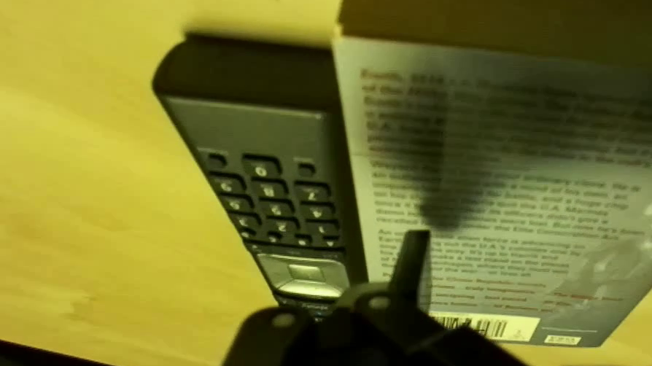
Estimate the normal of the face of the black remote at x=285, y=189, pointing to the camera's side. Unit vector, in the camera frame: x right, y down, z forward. x=-0.23, y=0.78, z=-0.57
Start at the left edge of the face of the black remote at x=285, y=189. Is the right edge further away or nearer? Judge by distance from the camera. Nearer.
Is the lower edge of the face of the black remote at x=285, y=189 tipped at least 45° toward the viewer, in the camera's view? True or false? False.
